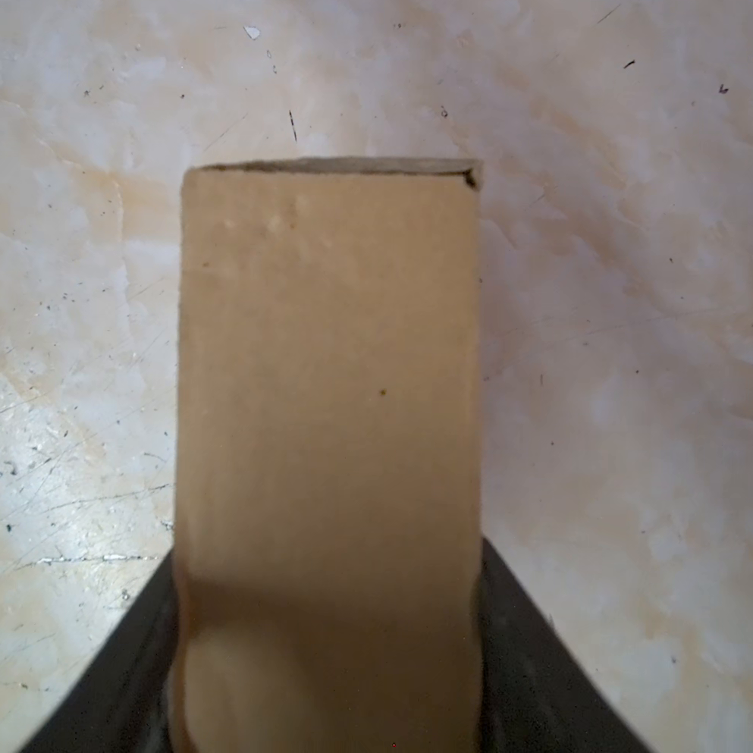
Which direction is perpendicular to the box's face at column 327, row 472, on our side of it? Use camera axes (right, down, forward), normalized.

x=0.06, y=0.07, z=-1.00

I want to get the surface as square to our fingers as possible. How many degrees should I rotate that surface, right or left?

Turn it 4° right.

